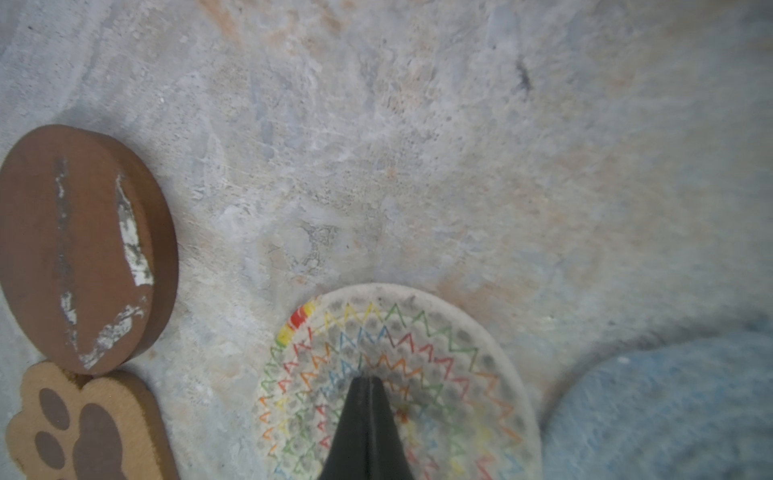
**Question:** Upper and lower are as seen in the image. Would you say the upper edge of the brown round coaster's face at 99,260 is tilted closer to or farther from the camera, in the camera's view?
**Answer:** Closer to the camera

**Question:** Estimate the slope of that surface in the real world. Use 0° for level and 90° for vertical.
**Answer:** 2°

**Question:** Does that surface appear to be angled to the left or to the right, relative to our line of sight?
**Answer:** To the left

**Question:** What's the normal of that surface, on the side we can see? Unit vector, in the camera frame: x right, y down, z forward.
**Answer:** x=-0.23, y=0.10, z=-0.97

